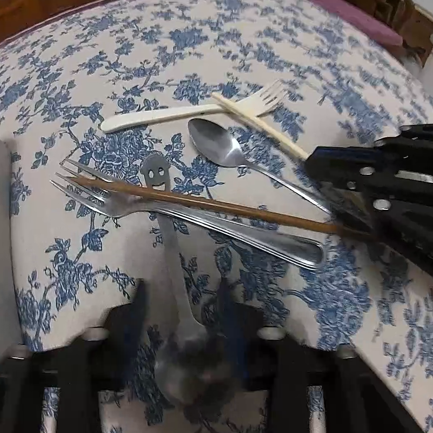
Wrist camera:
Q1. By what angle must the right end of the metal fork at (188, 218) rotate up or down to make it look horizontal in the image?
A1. turn it up by 14 degrees

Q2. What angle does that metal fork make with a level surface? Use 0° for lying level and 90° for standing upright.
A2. 0 degrees

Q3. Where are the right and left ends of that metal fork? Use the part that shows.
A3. (326, 254) and (50, 183)

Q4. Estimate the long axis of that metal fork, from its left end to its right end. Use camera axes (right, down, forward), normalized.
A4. x=0.97, y=0.25, z=-0.06

